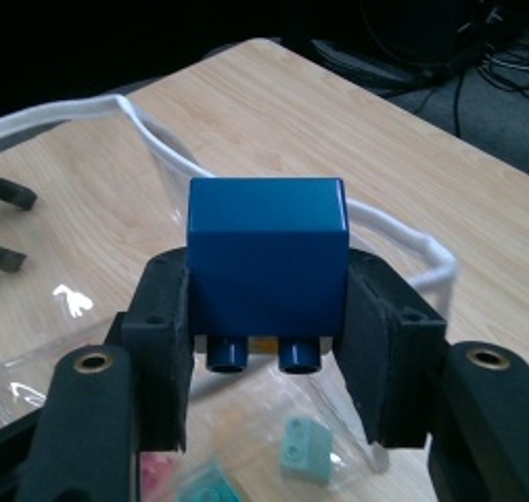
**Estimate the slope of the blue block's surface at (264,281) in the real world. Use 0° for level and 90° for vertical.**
50°

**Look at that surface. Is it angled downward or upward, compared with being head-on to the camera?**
Down

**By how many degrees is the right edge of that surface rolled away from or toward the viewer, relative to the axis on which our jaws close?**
2° toward

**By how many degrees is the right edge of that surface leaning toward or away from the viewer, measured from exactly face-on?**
3° away

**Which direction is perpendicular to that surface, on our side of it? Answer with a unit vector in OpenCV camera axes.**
x=0.06, y=0.20, z=-0.98

